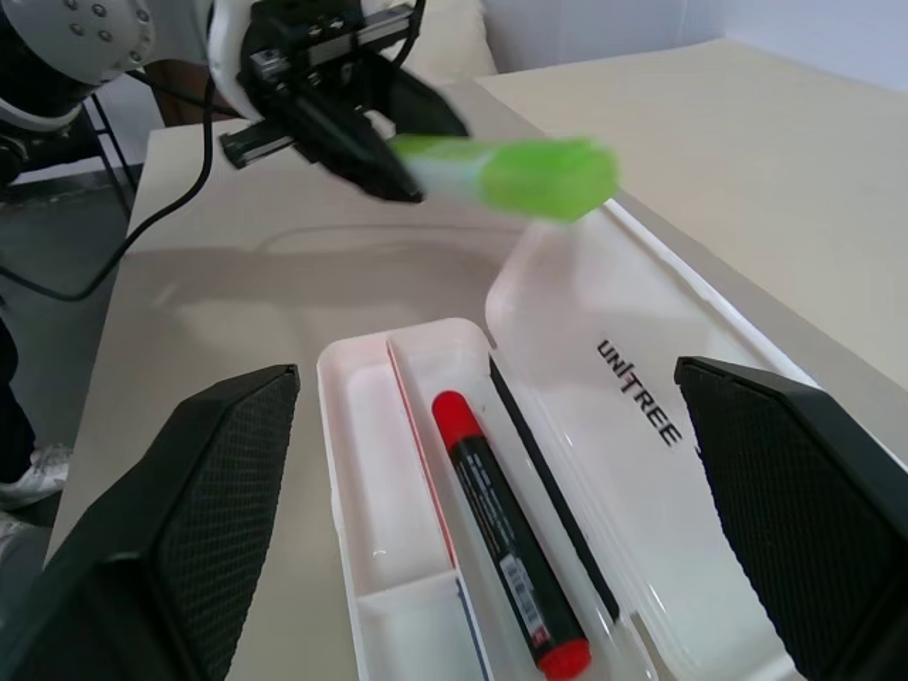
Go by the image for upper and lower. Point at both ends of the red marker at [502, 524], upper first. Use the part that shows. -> [443, 392] and [570, 678]
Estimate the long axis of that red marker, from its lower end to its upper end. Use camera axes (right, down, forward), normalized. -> (-0.32, -0.61, 0.73)
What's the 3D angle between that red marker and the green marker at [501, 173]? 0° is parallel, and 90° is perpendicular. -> 29 degrees.
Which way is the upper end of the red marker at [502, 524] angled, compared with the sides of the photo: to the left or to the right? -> Left.
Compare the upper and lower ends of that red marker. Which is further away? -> Upper.
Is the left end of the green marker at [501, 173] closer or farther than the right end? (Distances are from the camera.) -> Farther.
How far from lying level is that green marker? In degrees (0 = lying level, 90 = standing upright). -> 10 degrees.
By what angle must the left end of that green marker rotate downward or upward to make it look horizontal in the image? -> Turn it down by 8 degrees.
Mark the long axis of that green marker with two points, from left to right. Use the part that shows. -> [387, 158] and [617, 190]
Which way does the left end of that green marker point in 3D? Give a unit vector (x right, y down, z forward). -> (-0.70, -0.30, 0.65)
